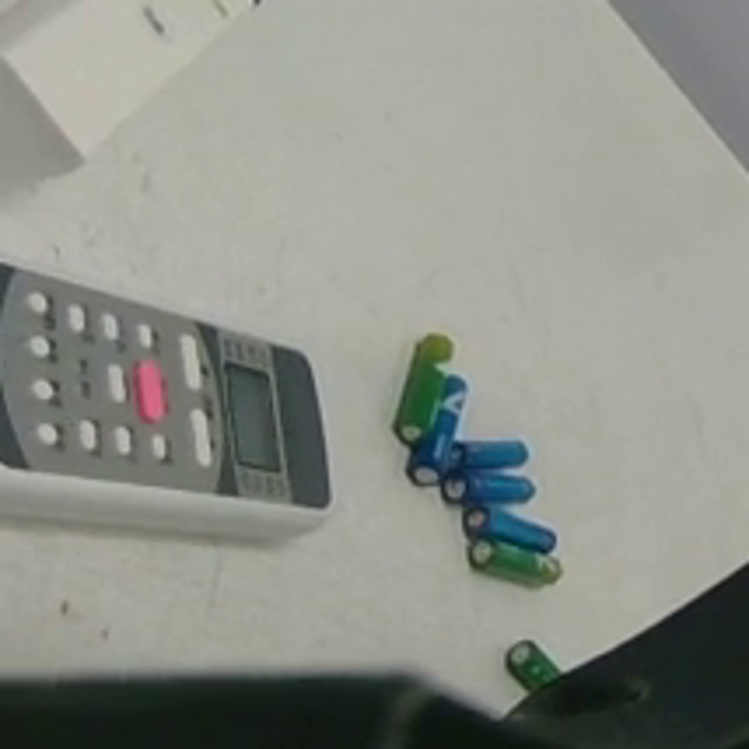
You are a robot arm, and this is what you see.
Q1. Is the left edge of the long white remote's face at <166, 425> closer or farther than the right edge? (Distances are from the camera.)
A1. closer

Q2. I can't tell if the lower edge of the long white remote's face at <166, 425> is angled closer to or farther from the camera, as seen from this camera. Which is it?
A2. closer to the camera

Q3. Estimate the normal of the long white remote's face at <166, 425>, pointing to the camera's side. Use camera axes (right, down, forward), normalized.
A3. [0.82, -0.29, -0.50]

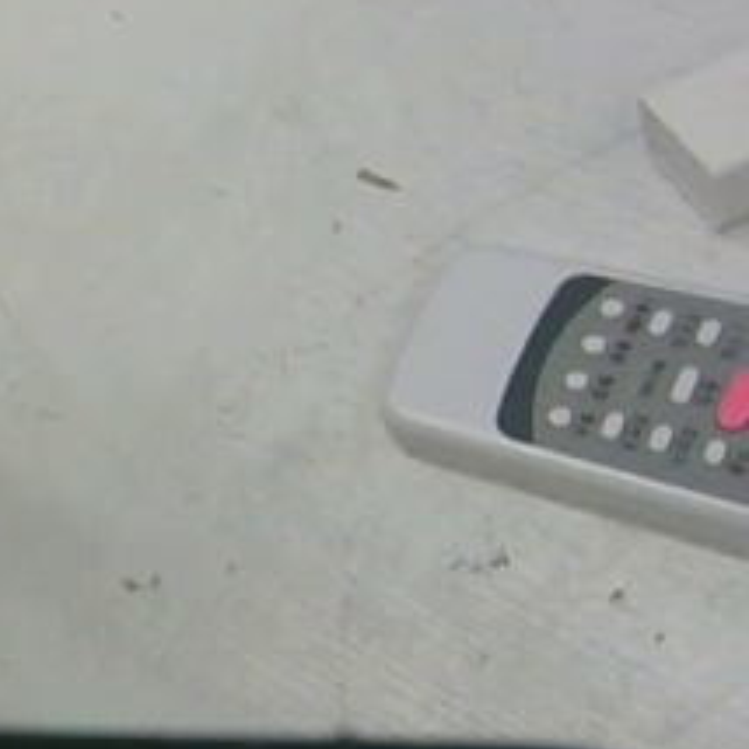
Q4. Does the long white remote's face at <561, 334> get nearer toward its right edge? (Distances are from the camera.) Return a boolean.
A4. true

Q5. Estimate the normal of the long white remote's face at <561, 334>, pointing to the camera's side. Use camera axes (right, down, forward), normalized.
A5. [-0.23, -0.45, -0.86]

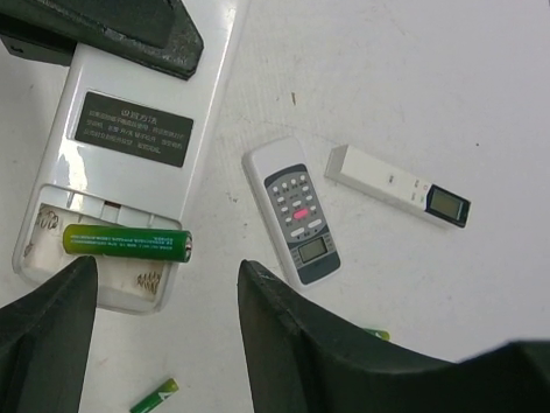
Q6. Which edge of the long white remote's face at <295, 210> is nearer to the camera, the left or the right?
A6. the left edge

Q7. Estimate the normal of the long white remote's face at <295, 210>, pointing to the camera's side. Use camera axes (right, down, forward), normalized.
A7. [0.46, -0.05, -0.89]

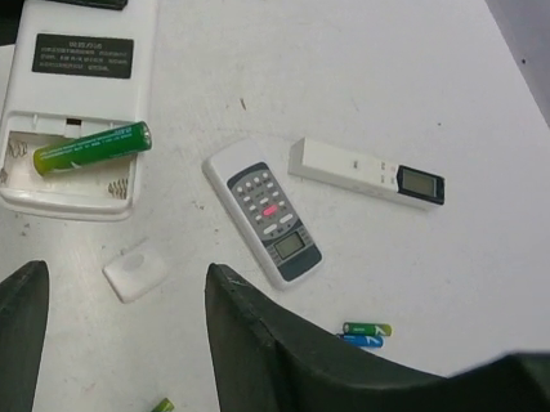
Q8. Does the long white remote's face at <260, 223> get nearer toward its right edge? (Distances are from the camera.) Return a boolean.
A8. false

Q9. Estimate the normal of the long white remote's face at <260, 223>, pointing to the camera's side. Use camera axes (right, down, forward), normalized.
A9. [0.45, -0.25, -0.86]

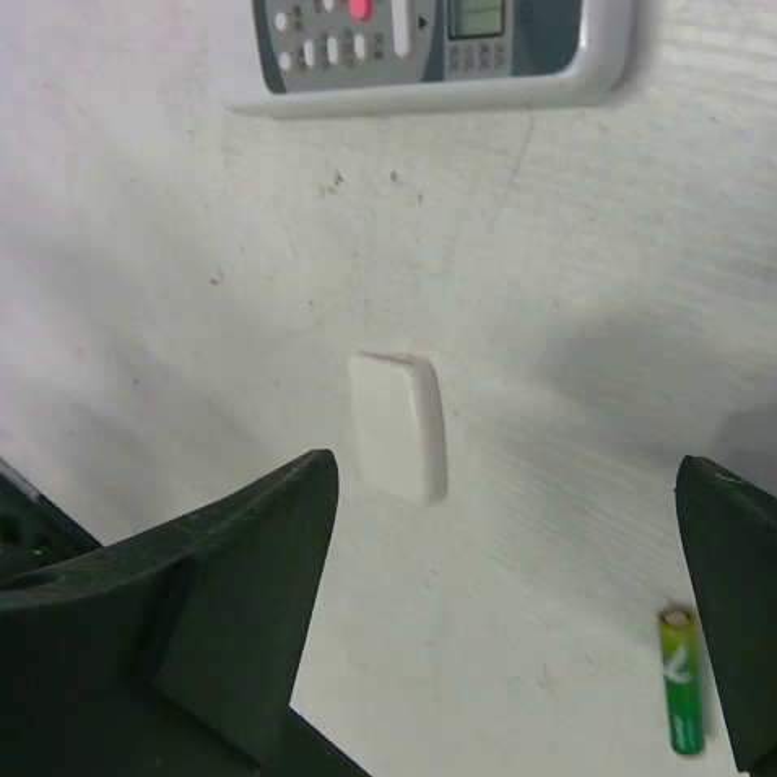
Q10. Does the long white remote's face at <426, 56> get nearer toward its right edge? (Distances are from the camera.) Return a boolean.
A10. true

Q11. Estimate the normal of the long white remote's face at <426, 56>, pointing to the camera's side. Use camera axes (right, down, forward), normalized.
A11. [-0.69, 0.30, -0.66]

